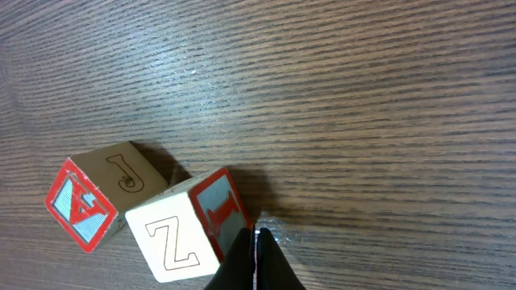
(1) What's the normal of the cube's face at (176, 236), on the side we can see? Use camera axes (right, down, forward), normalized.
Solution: (-0.25, 0.21, -0.95)
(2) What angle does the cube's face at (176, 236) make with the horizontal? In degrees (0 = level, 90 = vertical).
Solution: 4 degrees
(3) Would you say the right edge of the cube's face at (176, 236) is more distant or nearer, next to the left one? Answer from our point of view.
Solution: nearer
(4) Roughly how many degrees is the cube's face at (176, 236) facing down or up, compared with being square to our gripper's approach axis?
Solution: 12 degrees up
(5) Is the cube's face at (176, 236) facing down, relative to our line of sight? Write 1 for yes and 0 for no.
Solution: 1
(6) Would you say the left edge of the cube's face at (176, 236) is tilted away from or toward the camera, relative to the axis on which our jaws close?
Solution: away
